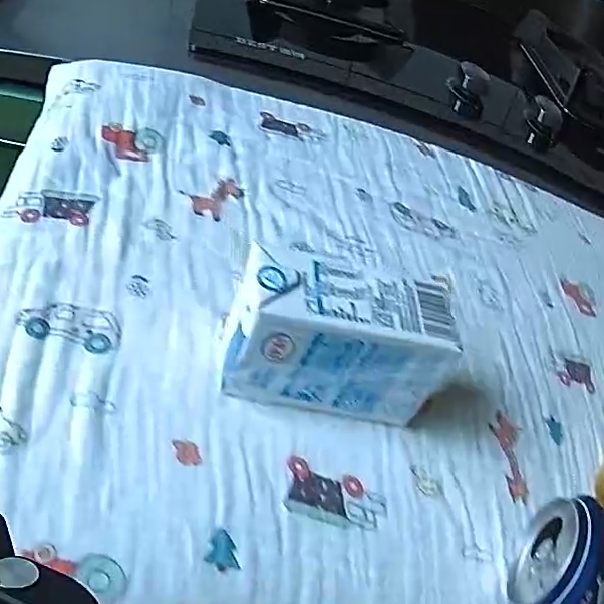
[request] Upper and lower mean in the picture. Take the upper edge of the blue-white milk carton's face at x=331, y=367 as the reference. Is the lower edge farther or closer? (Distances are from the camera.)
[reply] farther
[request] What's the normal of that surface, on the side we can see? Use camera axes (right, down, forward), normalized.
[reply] (0.05, 0.74, -0.67)
